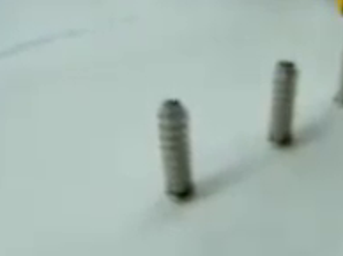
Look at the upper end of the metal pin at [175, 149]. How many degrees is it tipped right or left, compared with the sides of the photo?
5 deg left
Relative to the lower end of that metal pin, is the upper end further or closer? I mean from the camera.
closer
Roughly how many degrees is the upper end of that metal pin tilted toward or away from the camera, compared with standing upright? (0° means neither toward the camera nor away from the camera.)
0 deg
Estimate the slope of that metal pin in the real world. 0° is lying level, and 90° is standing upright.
88 deg
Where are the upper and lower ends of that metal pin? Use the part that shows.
[171, 99] and [180, 199]
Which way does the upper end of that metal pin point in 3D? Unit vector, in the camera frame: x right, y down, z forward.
x=-0.06, y=-0.84, z=-0.54
